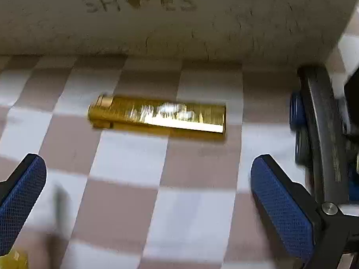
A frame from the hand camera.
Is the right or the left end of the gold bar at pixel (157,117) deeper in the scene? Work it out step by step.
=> Ends: right (225,125); left (88,108)
Axis, left to right (right, down, forward): (0.98, 0.13, -0.12)
Result: the left end
